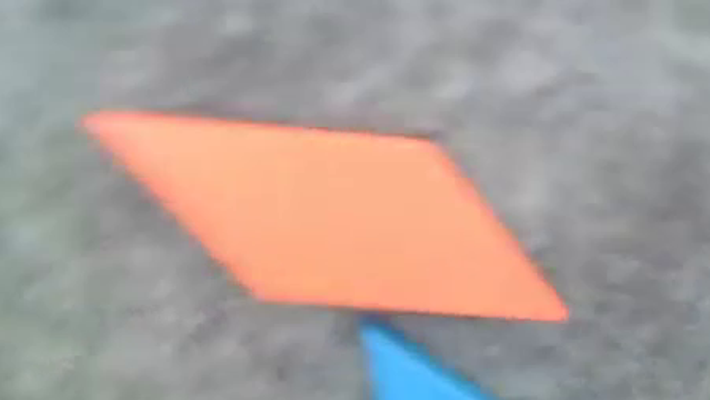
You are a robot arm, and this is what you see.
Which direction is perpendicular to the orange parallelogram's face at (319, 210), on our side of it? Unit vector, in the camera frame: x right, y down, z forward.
[0.06, 0.19, -0.98]
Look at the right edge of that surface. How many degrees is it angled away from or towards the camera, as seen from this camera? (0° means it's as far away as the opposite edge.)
away from the camera by 1 deg
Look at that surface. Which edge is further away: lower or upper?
the lower edge
